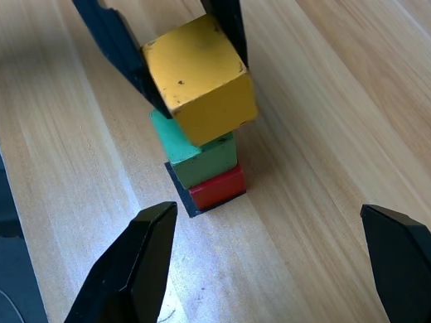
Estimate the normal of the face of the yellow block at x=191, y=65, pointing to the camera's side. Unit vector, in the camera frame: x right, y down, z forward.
x=-0.20, y=-0.42, z=-0.89
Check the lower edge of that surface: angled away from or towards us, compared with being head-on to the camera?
towards
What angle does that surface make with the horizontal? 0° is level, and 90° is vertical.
5 deg
